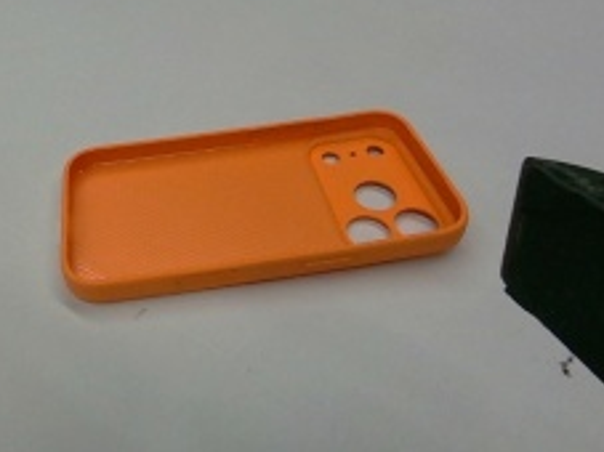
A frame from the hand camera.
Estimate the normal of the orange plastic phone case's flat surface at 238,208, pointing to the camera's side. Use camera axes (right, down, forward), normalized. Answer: (0.11, -0.64, -0.76)
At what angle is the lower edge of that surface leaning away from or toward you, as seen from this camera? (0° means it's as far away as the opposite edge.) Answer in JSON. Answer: {"direction": "toward", "degrees": 41}
